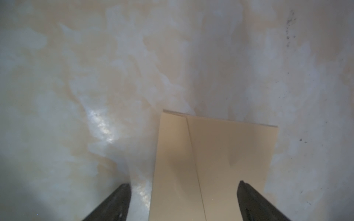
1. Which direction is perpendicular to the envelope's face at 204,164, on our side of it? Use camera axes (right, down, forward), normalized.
x=0.18, y=0.10, z=-0.98
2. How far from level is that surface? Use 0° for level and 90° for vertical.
0°
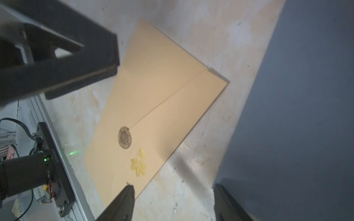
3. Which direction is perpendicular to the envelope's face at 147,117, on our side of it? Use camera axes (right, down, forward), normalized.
x=-0.49, y=0.03, z=-0.87
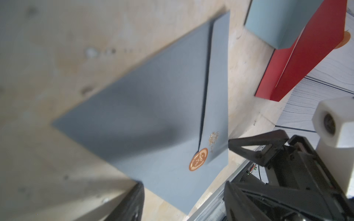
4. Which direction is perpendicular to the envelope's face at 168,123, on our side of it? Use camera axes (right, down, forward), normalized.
x=0.62, y=0.40, z=-0.67
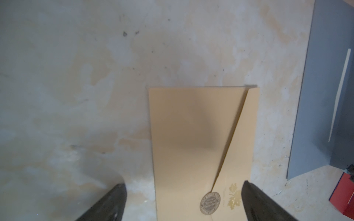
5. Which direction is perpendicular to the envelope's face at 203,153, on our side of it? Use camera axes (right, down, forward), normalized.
x=0.33, y=0.13, z=-0.94
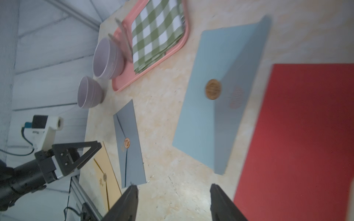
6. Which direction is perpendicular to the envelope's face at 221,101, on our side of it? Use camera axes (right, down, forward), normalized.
x=-0.60, y=-0.13, z=-0.79
